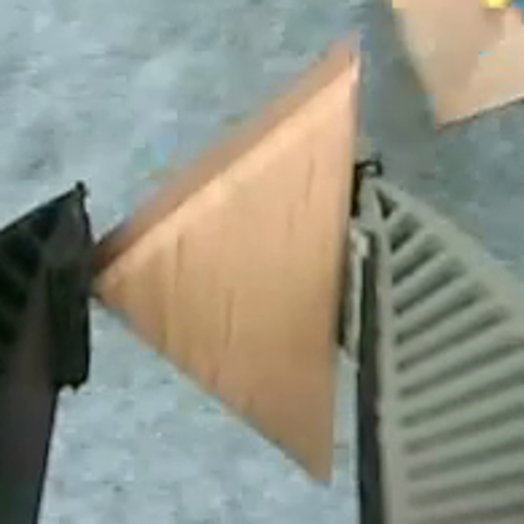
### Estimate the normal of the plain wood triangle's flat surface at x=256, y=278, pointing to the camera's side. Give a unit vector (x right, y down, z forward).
(0.06, 0.50, -0.86)

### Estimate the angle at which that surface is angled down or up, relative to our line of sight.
down by 31 deg

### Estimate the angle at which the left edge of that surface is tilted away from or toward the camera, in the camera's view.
toward the camera by 4 deg

